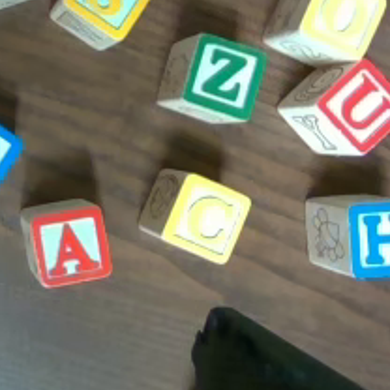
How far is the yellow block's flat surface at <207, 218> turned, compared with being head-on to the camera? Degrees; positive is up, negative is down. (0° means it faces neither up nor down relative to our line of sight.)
-8

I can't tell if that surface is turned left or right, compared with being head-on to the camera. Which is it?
right

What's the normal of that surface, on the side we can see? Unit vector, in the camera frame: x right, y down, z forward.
[0.39, 0.09, -0.91]

